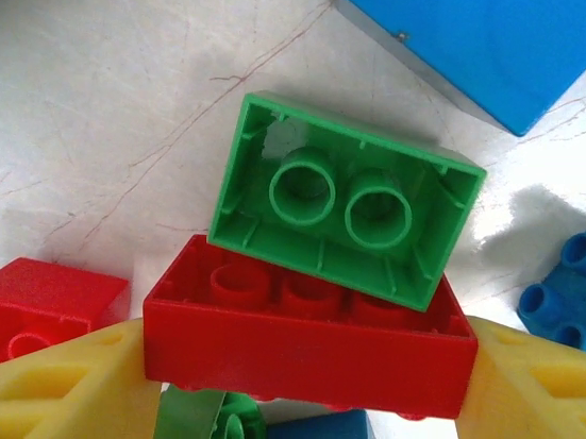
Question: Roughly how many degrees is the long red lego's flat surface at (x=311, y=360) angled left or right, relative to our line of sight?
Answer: 3 degrees left

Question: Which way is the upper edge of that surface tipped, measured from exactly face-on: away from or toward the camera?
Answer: toward the camera

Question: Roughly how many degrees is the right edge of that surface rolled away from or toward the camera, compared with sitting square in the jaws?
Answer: 3 degrees toward the camera

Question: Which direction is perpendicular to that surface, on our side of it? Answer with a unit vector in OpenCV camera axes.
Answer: (-0.08, 0.31, -0.95)

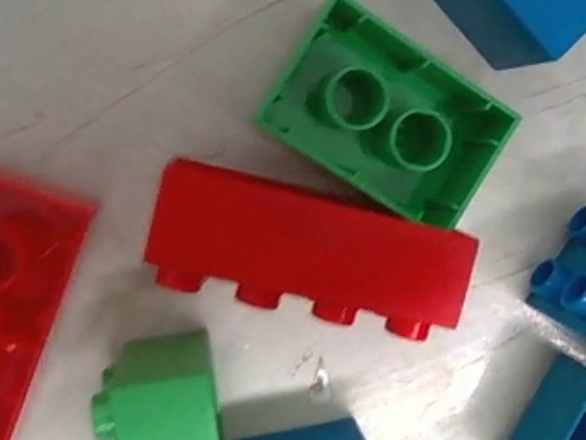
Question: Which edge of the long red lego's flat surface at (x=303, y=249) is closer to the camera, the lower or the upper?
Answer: the upper edge

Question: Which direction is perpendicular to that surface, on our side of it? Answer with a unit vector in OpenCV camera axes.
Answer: (0.12, 0.12, -0.99)

